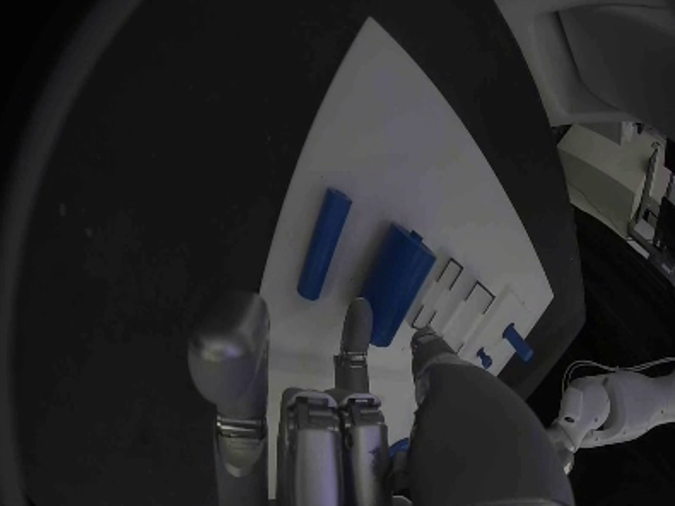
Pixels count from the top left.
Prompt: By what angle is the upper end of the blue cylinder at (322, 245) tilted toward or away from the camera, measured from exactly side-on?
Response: toward by 14 degrees

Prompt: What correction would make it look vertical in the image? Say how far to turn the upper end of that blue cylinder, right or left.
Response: turn it left by 19 degrees

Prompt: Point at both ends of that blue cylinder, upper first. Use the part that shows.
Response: (341, 192) and (306, 298)

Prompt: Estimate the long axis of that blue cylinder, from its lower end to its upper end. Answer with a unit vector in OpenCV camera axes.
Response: x=0.39, y=-0.89, z=-0.24

